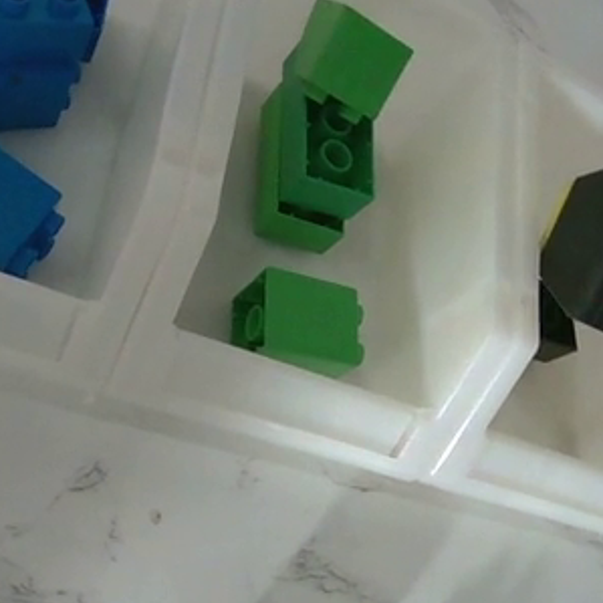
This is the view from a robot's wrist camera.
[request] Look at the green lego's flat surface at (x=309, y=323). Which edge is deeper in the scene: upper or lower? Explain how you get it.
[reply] Normal (right, down, forward): (0.47, -0.36, -0.80)
Result: The upper edge.
